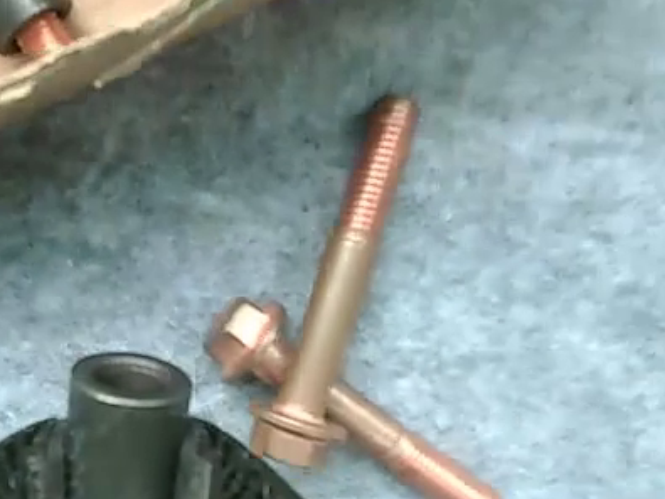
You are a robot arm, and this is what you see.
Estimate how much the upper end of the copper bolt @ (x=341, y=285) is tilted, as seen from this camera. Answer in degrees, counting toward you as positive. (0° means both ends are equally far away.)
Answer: -2
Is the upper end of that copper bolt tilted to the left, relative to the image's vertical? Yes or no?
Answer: no
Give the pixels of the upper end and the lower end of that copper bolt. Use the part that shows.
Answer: (x=400, y=98) and (x=285, y=464)
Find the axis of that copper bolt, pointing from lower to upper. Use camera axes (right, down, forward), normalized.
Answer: [0.29, -0.96, 0.08]
